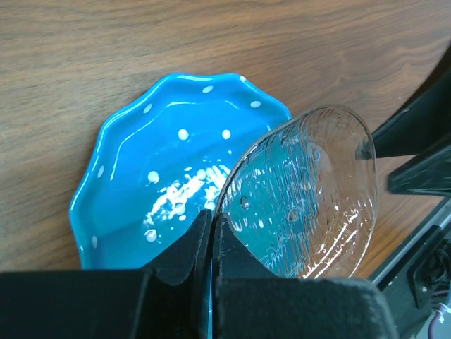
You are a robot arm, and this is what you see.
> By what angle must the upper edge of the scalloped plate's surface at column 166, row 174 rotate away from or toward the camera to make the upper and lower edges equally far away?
Turn it away from the camera by 4 degrees
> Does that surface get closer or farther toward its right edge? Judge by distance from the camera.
Farther
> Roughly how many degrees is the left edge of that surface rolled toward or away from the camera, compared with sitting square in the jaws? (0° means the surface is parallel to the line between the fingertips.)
Toward by 33 degrees
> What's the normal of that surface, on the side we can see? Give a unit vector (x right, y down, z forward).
(0.55, 0.06, -0.83)
